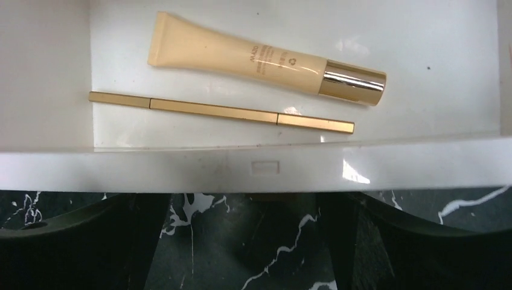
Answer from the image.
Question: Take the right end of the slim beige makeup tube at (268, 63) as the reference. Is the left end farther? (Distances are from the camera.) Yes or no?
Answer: Yes

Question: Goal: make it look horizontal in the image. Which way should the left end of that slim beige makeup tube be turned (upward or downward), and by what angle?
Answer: Turn it down by 14°

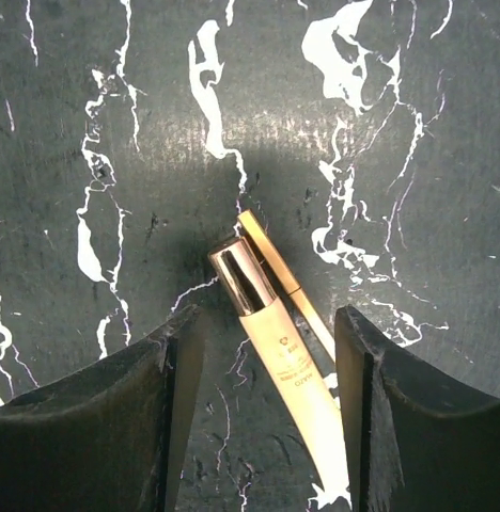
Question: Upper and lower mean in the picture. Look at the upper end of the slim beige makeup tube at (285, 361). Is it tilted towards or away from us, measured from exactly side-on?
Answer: Towards

